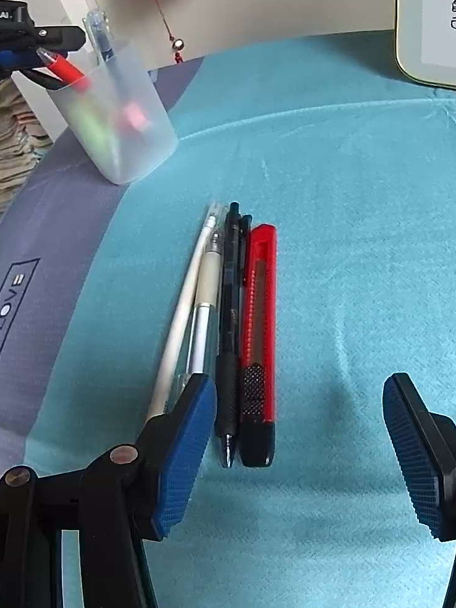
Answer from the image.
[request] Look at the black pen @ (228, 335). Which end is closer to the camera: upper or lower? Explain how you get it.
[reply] Ends: upper (235, 202); lower (227, 467)
Axis, lower to upper (right, down, forward): (0.04, -0.85, 0.53)
Result: The lower end
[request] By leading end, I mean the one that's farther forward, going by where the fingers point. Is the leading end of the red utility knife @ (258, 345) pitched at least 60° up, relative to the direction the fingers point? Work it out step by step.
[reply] Ends: upper (263, 224); lower (256, 467)
Axis, lower to upper (right, down, forward): (0.08, -0.83, 0.55)
Fingers: (0.18, -0.31, 0.93)
Result: No
